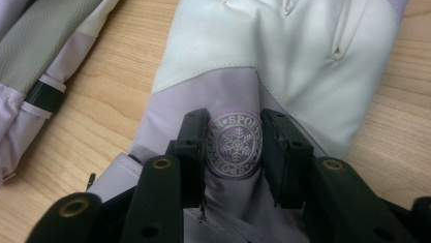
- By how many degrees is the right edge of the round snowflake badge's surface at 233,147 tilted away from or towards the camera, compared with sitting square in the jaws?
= 7 degrees towards
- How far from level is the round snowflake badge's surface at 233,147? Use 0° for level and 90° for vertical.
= 15 degrees
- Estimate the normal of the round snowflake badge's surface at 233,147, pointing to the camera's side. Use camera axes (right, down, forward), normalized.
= x=-0.10, y=-0.07, z=-0.99
